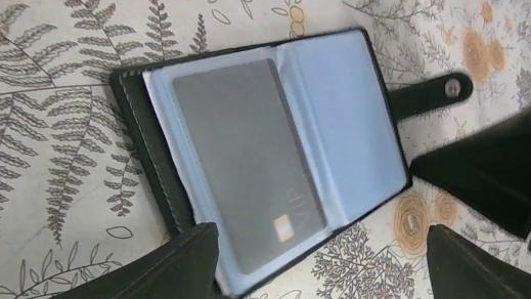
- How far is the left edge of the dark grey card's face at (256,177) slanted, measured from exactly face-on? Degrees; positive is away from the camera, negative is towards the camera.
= -32
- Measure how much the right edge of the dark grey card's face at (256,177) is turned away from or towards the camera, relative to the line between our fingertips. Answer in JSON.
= {"direction": "away", "degrees": 41}
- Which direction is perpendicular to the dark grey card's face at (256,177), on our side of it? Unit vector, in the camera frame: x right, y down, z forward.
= (0.55, -0.16, -0.82)
